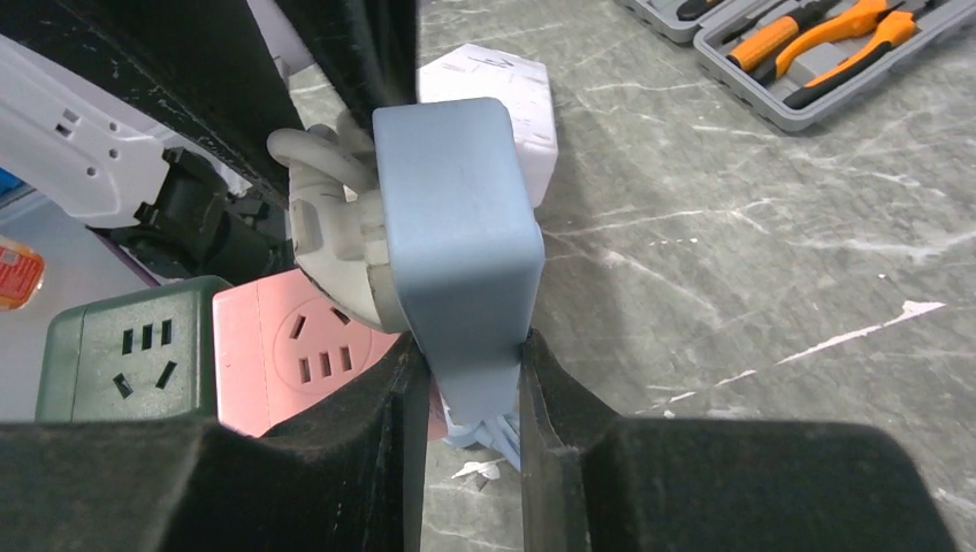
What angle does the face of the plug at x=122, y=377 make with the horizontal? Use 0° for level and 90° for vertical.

15°

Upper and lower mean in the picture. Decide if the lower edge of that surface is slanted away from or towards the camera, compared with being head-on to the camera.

towards the camera

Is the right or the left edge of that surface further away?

the left edge

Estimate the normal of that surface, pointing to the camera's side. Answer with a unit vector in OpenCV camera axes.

(-0.10, -0.31, -0.95)

